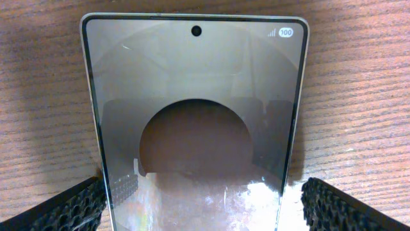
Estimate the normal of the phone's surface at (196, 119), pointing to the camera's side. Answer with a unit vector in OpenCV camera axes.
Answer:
x=0.06, y=0.29, z=-0.95
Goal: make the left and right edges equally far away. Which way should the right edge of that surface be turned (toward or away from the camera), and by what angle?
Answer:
Turn it 1° toward the camera
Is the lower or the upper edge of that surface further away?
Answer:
Lower
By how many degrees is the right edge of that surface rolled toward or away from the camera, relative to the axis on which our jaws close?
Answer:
4° away
